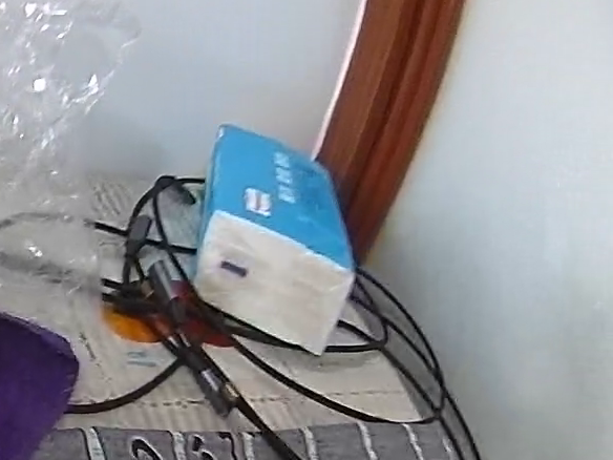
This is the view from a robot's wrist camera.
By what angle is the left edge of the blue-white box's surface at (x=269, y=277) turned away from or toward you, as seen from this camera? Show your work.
Normal (right, down, forward): [0.07, 0.40, -0.91]
Result: 0 deg.
